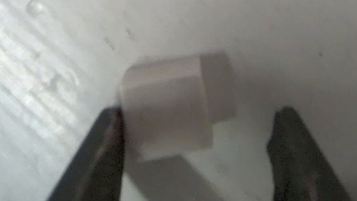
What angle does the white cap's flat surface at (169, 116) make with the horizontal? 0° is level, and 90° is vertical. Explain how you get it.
Normal (right, down, forward): [-0.04, 0.44, -0.90]
Up: [-0.02, 0.50, -0.87]
Result: 4 deg
